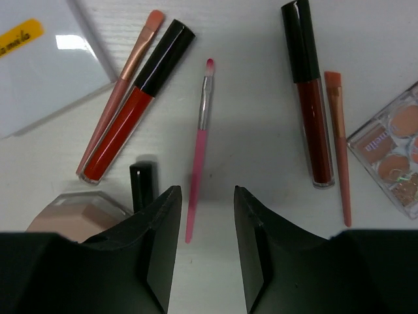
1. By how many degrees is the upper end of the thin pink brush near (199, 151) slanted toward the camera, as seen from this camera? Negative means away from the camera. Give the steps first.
Ends: upper (210, 59); lower (188, 243)
Axis, lower to upper (right, down, forward): (0.13, -0.93, -0.35)
Result: 22
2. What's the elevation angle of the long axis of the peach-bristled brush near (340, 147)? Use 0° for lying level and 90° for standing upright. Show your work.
Ends: lower (349, 226); upper (331, 70)
Axis, upper to lower (right, down, forward): (0.28, 0.90, 0.34)
Up: (0.02, 0.34, -0.94)
Result: 1 degree
